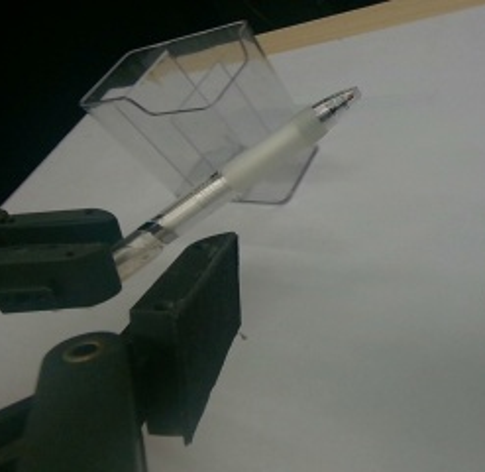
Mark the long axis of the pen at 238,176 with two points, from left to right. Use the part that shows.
110,267 and 359,90

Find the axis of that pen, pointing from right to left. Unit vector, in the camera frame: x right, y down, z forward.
(-0.76, 0.52, 0.39)

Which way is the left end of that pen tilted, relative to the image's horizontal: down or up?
down

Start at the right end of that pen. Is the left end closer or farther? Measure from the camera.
farther

